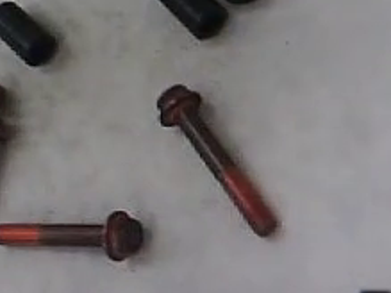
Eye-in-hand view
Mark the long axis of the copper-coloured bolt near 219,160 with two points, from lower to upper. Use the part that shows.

273,232 and 166,90

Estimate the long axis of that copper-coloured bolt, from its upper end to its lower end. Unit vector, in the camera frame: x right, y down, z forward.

(0.54, 0.73, -0.41)

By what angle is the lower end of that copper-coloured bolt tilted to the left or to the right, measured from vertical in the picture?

37° right

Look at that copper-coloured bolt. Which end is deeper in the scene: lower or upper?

Upper

